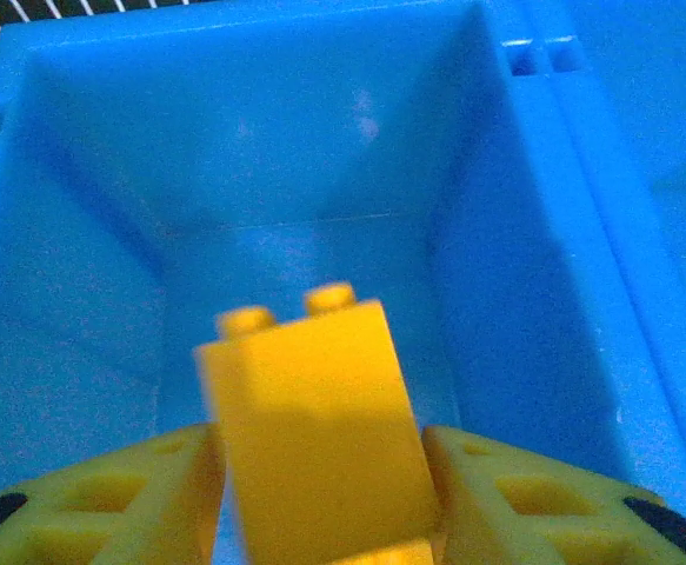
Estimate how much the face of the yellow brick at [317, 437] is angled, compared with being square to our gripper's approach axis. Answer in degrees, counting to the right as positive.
0
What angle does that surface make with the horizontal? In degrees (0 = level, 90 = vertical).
12 deg
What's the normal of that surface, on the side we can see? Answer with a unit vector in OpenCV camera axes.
x=0.03, y=-0.19, z=-0.98
